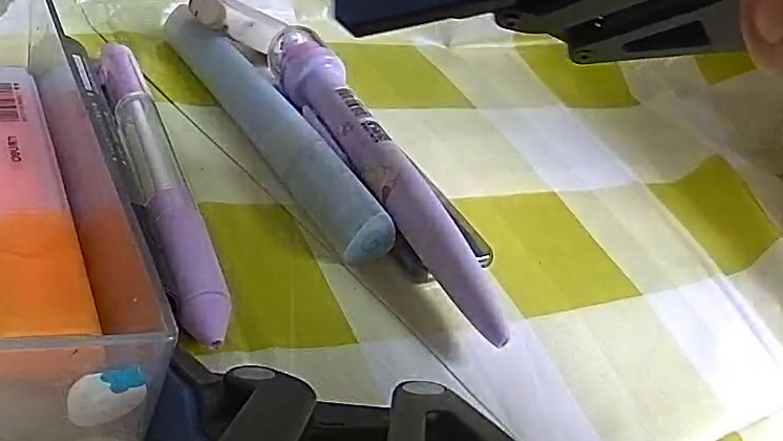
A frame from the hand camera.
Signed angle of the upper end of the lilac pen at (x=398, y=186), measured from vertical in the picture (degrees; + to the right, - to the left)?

-37

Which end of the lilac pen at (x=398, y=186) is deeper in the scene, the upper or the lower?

The upper end.

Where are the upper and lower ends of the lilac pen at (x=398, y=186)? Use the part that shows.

(x=277, y=36) and (x=506, y=344)

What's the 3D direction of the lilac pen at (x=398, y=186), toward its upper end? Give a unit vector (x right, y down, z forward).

[-0.46, -0.62, 0.63]

